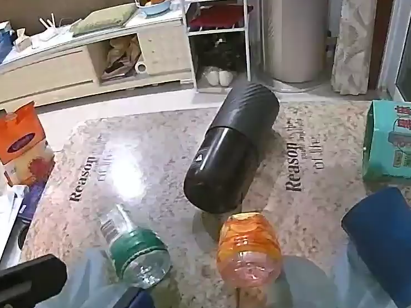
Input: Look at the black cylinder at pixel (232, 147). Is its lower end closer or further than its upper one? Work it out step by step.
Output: Ends: lower (206, 212); upper (260, 84)
Axis, upper to lower (right, down, forward): x=-0.36, y=0.81, z=-0.47
Result: Closer
